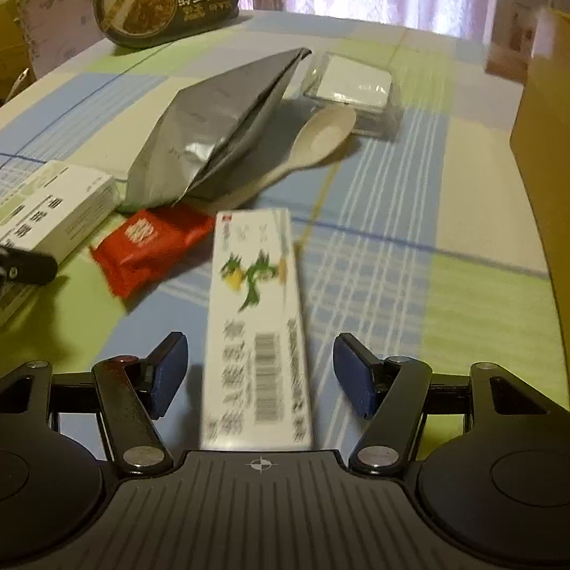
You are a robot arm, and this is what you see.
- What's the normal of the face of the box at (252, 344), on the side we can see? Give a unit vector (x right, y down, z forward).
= [0.00, -0.60, -0.80]
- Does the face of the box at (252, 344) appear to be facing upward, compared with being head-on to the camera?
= Yes.
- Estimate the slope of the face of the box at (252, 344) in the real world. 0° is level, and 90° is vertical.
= 0 deg.
